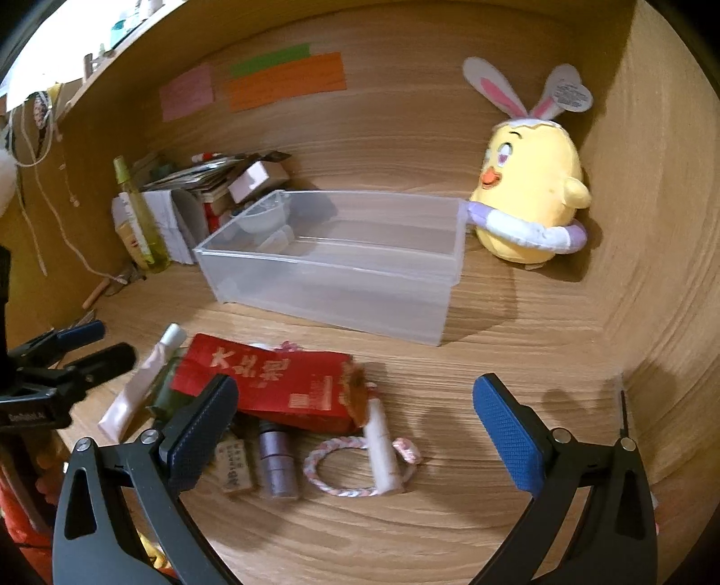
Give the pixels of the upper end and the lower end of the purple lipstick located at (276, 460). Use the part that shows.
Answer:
(270, 419) and (284, 500)
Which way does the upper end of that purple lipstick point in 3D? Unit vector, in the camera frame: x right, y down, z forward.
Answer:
(-0.26, -0.73, 0.63)
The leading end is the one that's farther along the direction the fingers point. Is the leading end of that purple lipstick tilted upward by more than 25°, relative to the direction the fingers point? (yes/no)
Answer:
Yes.
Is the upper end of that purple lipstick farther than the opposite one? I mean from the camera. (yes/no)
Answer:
Yes.
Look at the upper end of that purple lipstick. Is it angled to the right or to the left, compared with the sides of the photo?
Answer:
Left.
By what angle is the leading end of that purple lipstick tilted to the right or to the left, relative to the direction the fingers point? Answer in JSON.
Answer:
{"direction": "left", "degrees": 17}
